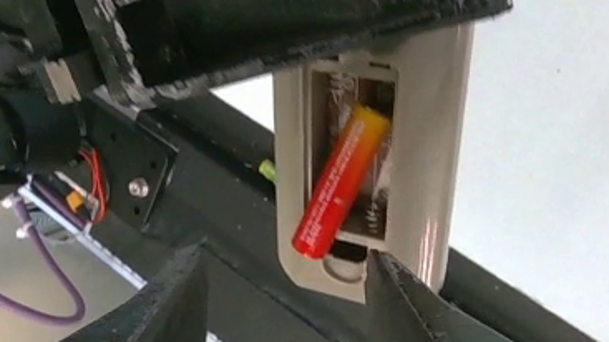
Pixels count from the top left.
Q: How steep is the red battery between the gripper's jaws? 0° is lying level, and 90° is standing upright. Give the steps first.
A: Ends: upper (x=373, y=110); lower (x=307, y=256)
Axis, lower to upper (right, down, forward): [0.38, -0.87, -0.30]
Up: [-0.43, 0.19, -0.88]
Result: 3°.
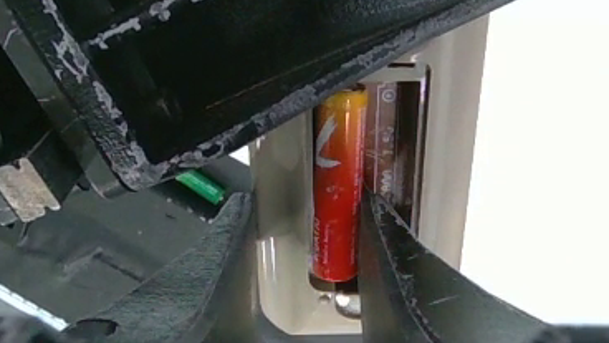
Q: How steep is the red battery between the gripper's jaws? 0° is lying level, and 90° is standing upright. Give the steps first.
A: Ends: upper (x=341, y=87); lower (x=333, y=282)
Axis, lower to upper (right, down, forward): [0.02, -0.91, -0.42]
Up: [-0.21, 0.34, -0.92]
Result: 4°.
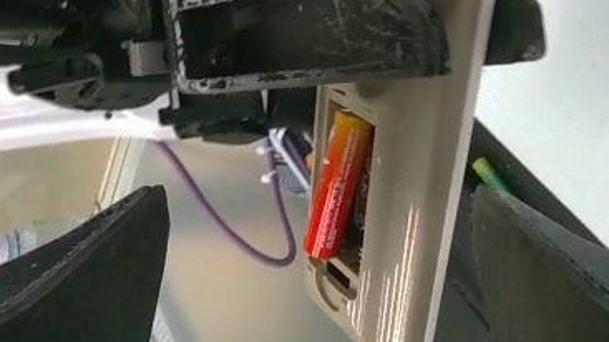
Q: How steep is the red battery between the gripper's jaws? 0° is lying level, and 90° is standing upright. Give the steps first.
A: Ends: upper (x=357, y=115); lower (x=317, y=258)
Axis, lower to upper (right, down, forward): [0.23, -0.88, -0.41]
Up: [-0.79, 0.06, -0.61]
Result: 1°.
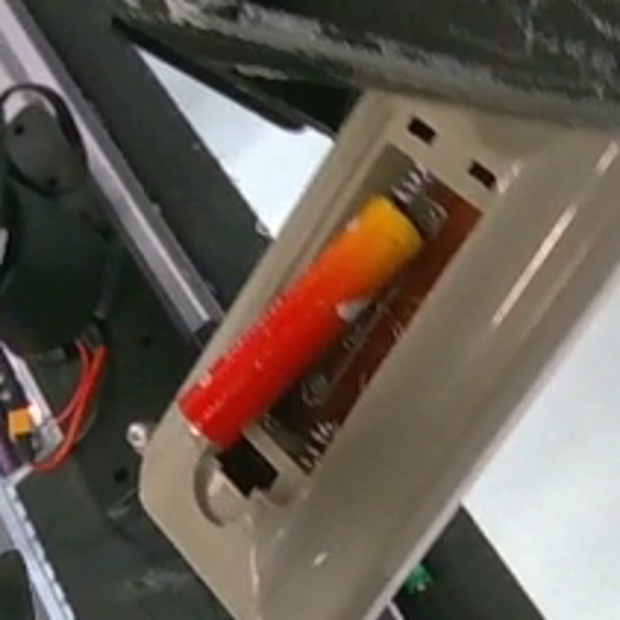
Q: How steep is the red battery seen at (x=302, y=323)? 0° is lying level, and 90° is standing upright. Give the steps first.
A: Ends: upper (x=407, y=213); lower (x=198, y=433)
Axis, lower to upper (right, down, forward): [0.69, -0.72, -0.09]
Up: [-0.50, -0.30, -0.81]
Result: 3°.
